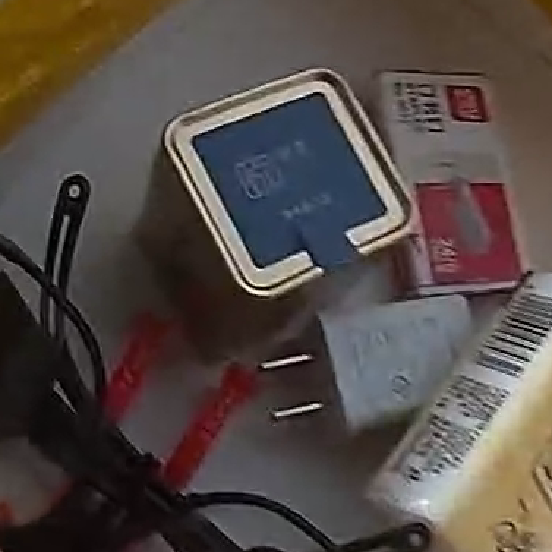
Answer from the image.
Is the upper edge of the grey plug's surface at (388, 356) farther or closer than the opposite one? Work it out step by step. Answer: Normal (right, down, forward): x=0.28, y=-0.34, z=-0.90
Result: Farther.
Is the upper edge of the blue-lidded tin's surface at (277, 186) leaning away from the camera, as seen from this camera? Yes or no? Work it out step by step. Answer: Normal (right, down, forward): x=0.23, y=-0.33, z=-0.92
Result: Yes.
